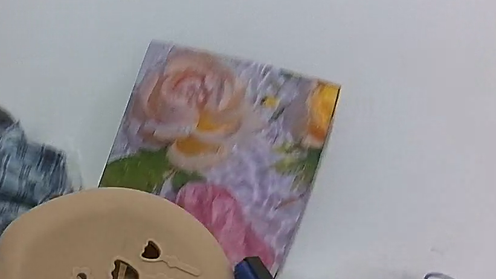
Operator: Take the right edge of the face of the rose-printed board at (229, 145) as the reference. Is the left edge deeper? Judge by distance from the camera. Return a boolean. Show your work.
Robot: Normal (right, down, forward): [-0.18, -0.20, -0.96]
Result: True
